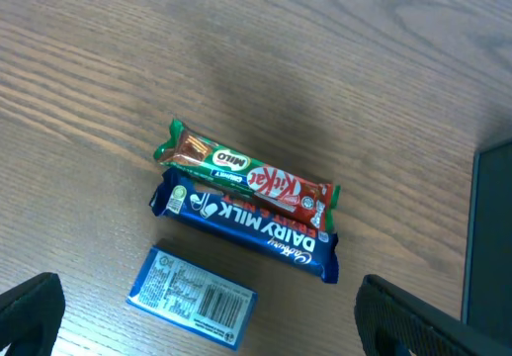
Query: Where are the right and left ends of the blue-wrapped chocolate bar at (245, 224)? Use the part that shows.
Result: (343, 263) and (156, 188)
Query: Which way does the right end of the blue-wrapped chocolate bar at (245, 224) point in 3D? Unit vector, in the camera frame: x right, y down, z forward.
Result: (0.92, 0.37, 0.15)
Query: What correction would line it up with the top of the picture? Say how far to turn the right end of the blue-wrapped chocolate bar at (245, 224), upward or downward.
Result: turn it 22 degrees up
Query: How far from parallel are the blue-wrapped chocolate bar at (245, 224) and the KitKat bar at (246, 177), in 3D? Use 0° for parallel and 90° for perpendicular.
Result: 2 degrees
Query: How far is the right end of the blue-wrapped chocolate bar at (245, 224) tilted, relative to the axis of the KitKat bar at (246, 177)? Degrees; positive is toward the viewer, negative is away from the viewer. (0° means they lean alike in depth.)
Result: -1
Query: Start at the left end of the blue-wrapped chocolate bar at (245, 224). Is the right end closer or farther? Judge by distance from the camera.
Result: farther
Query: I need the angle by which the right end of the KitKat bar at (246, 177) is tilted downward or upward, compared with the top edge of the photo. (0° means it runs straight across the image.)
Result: 24 degrees down
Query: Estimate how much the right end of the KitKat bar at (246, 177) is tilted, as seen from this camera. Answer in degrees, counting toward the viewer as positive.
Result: -7
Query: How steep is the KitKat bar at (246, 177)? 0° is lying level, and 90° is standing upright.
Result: 0 degrees
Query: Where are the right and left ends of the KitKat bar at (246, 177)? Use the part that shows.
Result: (337, 218) and (160, 139)
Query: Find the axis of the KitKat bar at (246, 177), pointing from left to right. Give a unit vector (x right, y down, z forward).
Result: (0.90, 0.41, 0.13)
